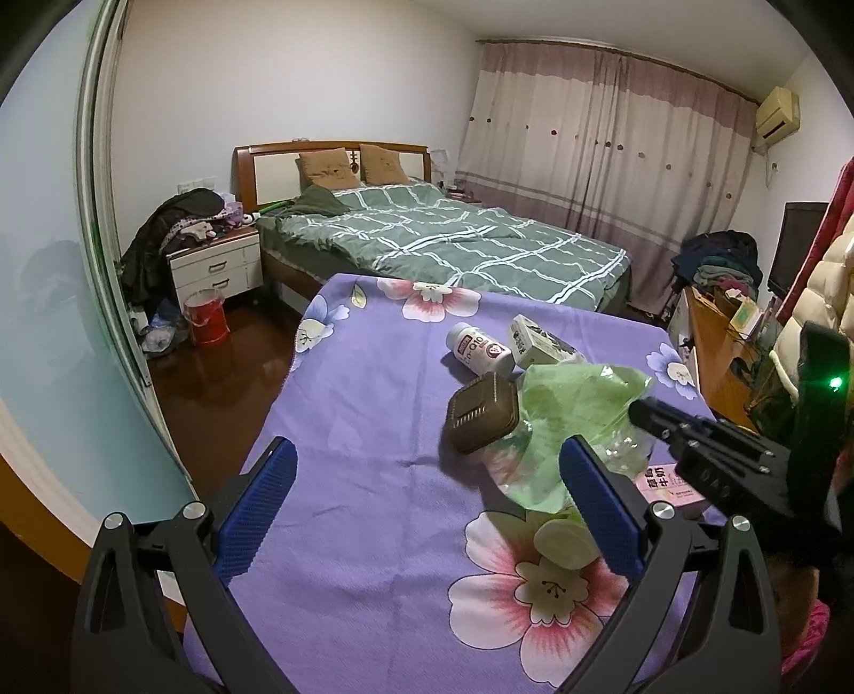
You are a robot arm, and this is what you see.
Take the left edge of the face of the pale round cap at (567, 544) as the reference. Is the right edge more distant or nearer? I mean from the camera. nearer
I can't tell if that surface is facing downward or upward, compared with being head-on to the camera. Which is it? down
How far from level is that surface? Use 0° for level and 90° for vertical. 84 degrees
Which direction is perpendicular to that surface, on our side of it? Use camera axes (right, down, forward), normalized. [-0.63, 0.26, -0.73]
